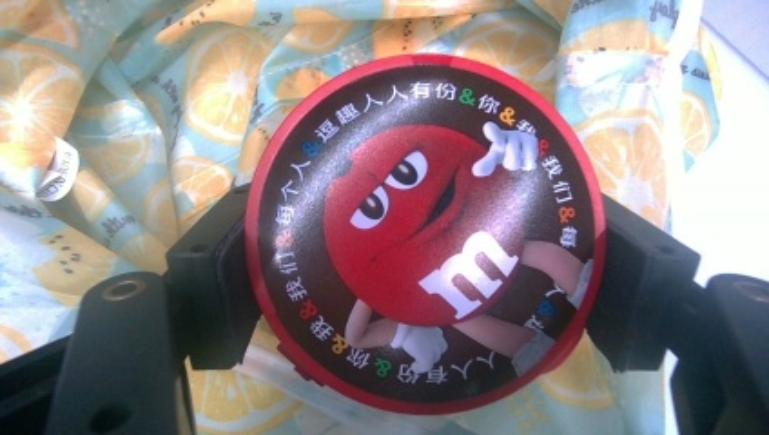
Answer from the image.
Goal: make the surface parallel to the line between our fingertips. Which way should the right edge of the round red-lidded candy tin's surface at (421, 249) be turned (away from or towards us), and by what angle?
0°
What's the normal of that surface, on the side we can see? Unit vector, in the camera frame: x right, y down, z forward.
(0.00, 0.06, -1.00)
